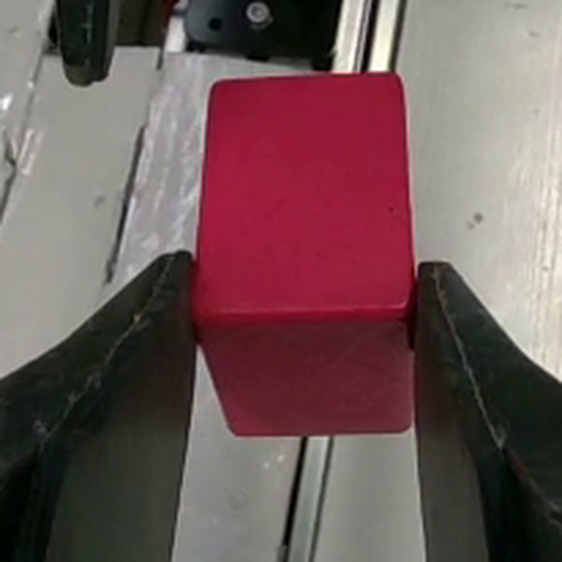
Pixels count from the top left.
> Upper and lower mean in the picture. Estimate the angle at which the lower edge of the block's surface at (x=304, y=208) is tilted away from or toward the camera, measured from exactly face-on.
33 deg toward the camera
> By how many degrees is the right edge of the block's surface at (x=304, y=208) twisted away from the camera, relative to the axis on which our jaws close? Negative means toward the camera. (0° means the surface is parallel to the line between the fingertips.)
-2
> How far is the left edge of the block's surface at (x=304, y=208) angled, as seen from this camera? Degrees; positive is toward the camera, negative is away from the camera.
-5
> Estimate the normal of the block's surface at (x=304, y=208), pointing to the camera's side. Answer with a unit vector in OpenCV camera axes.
(-0.09, -0.49, -0.87)
